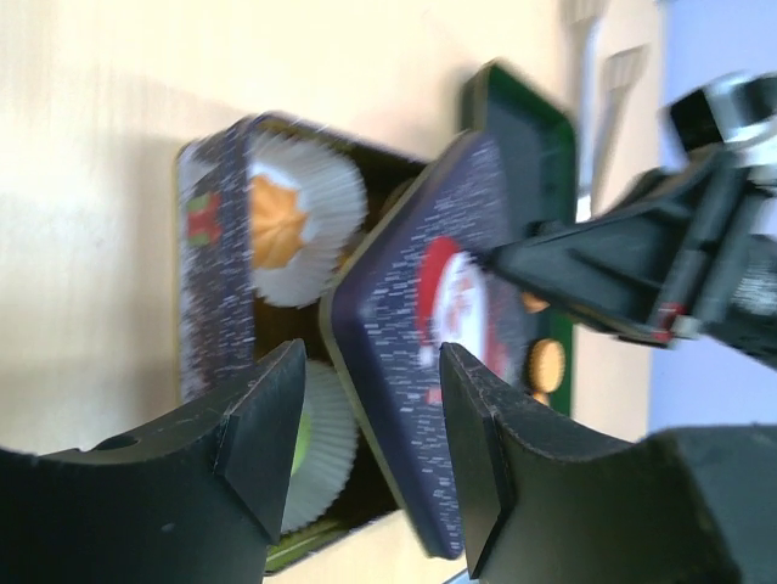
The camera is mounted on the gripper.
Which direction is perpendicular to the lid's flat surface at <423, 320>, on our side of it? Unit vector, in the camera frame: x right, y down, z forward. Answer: (0.81, -0.04, -0.59)
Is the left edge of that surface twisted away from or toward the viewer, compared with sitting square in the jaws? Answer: toward
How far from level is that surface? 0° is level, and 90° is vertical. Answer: 7°
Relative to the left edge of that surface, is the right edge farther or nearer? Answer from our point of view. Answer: farther
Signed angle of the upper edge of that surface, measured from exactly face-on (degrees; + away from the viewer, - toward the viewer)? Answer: 0
